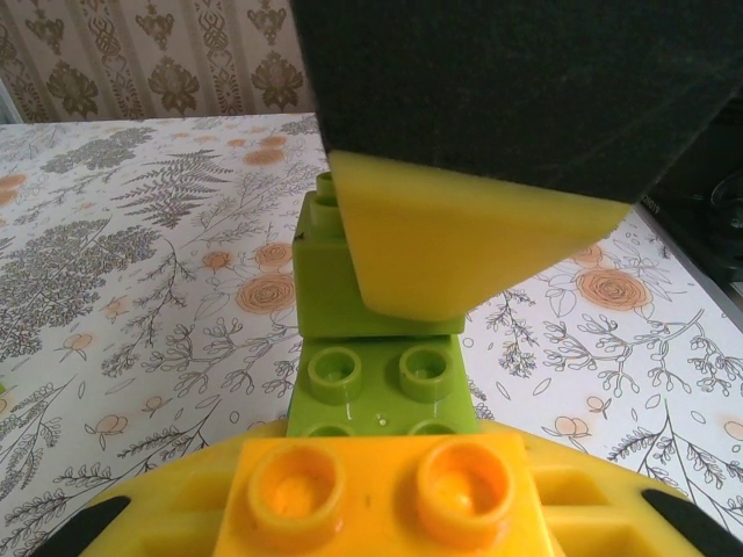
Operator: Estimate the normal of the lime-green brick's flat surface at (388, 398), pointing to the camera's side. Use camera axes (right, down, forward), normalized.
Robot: [-0.05, -0.77, -0.64]
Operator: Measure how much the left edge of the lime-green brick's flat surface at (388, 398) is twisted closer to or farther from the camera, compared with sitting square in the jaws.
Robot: Farther by 1 deg.
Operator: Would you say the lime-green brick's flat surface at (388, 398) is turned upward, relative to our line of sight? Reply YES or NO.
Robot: YES
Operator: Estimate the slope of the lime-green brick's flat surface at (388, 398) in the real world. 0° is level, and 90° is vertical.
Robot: 2 deg.
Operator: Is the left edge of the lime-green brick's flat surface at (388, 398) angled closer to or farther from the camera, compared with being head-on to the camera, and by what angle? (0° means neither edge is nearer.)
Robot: Farther by 1 deg.
